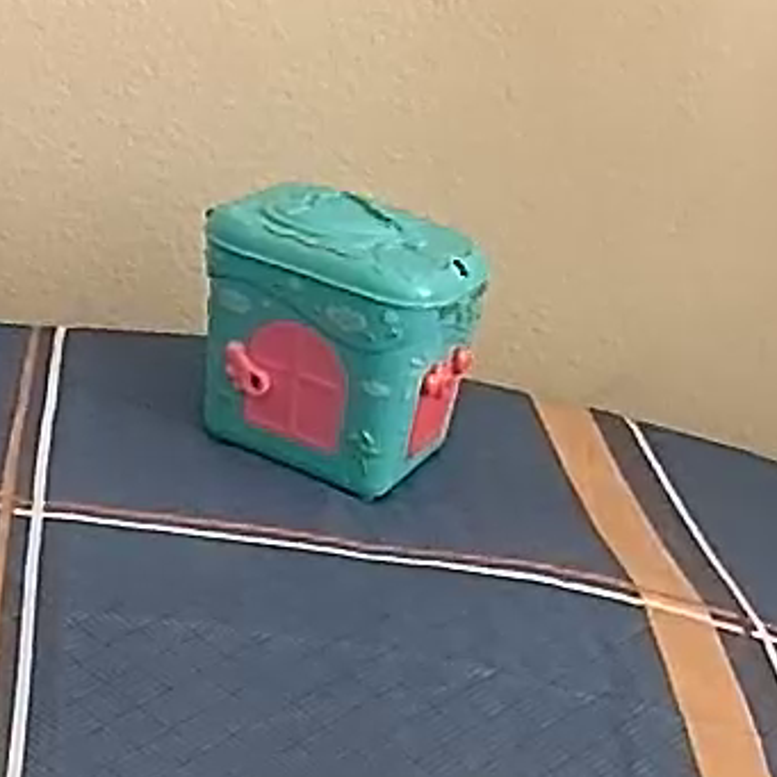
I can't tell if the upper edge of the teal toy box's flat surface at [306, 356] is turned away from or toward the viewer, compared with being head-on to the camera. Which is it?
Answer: toward the viewer
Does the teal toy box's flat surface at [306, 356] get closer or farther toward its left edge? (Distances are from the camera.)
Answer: farther
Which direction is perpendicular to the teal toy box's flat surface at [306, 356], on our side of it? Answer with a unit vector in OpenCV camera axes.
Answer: [-0.38, 0.36, -0.85]
